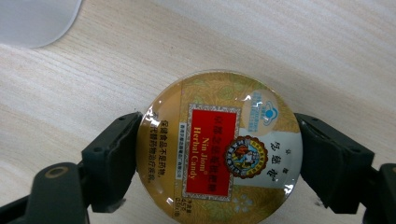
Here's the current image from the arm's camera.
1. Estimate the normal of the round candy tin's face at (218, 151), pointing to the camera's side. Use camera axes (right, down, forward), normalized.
x=-0.03, y=0.11, z=-0.99
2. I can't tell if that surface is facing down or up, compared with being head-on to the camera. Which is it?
Down
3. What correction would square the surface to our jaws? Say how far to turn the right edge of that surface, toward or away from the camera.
Turn it away from the camera by 2°
